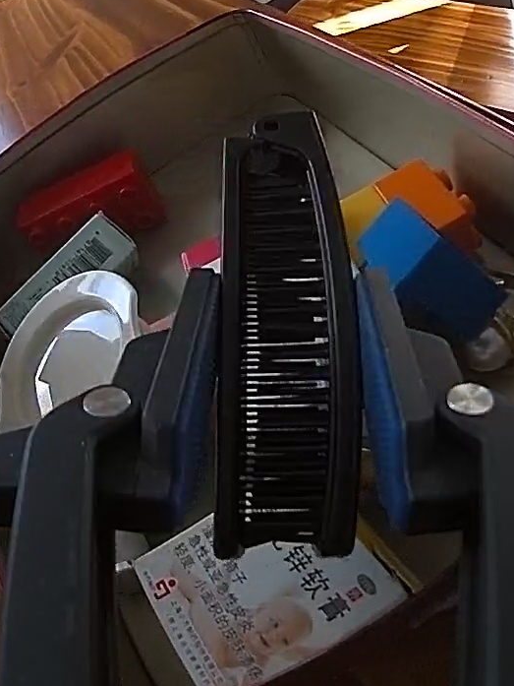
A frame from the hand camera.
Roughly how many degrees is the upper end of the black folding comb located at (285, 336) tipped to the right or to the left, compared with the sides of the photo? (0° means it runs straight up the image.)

To the left by 1°.

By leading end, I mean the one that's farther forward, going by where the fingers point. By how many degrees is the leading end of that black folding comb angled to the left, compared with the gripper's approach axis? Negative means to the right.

2

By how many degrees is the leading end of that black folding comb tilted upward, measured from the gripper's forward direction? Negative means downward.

32

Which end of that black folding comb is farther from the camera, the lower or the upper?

The upper end.

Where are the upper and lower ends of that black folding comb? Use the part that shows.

(280, 111) and (291, 557)

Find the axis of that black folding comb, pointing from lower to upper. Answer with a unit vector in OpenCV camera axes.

(0.00, -0.92, 0.39)

